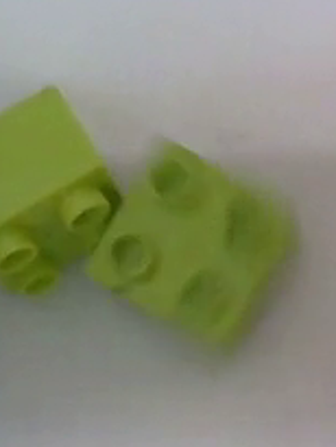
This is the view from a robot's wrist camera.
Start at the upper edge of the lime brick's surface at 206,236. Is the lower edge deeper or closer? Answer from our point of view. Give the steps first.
Normal (right, down, forward): x=-0.15, y=-0.26, z=-0.96
Result: Closer
